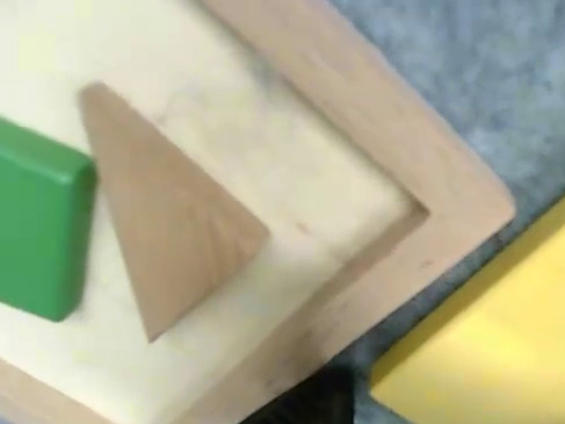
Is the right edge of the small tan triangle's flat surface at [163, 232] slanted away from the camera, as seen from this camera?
no
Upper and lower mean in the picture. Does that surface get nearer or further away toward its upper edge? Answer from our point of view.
nearer
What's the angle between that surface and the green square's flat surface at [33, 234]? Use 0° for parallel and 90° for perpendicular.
8 deg
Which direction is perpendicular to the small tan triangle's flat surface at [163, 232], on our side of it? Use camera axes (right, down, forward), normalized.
(-0.29, 0.41, -0.87)
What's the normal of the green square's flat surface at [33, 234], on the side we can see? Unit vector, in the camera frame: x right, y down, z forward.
(-0.19, 0.49, -0.85)
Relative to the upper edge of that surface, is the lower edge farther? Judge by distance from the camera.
yes
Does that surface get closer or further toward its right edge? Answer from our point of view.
closer
